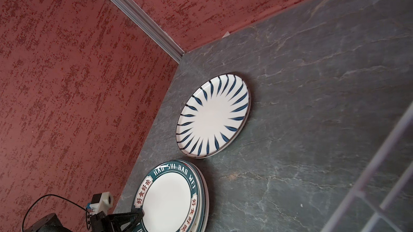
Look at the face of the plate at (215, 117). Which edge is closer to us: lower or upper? lower
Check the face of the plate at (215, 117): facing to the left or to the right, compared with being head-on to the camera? left
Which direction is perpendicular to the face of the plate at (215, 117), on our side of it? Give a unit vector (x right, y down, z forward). x=-0.61, y=-0.48, z=-0.63
